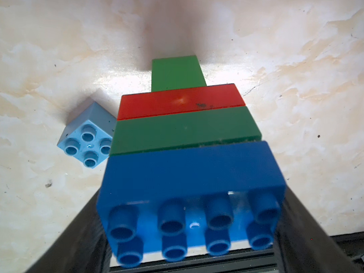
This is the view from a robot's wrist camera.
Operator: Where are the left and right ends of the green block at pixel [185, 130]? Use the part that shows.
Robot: [109, 140] and [259, 121]
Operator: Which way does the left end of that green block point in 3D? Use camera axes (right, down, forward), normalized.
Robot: [-0.99, 0.12, -0.09]
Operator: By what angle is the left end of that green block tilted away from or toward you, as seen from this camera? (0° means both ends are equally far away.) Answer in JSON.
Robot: {"direction": "toward", "degrees": 7}
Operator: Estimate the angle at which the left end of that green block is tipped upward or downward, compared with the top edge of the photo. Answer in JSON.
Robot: {"direction": "down", "degrees": 8}
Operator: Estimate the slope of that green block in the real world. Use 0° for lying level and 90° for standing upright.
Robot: 1°
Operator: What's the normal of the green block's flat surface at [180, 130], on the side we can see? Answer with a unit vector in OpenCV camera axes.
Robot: [-0.03, -0.72, -0.69]
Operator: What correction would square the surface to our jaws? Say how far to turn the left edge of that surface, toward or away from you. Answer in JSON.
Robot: {"turn": "none", "degrees": 0}
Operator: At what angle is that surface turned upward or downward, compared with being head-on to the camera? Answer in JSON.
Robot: {"direction": "up", "degrees": 47}
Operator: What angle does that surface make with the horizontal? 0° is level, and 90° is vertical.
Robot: 89°
